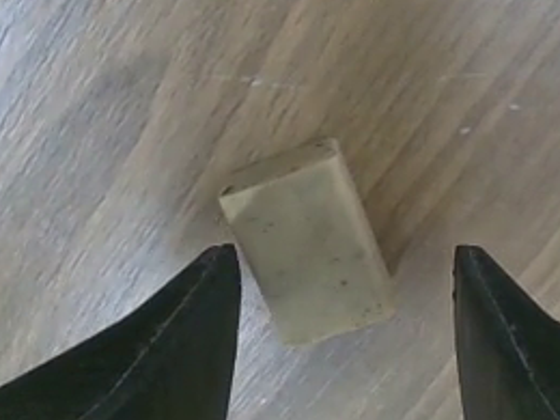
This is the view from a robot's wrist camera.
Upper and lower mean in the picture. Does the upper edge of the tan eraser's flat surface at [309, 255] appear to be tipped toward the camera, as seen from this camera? yes
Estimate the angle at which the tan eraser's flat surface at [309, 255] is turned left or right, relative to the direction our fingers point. 0°
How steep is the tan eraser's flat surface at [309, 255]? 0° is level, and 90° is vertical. 3°
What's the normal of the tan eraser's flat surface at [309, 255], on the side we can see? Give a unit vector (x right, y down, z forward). x=-0.11, y=0.38, z=-0.92
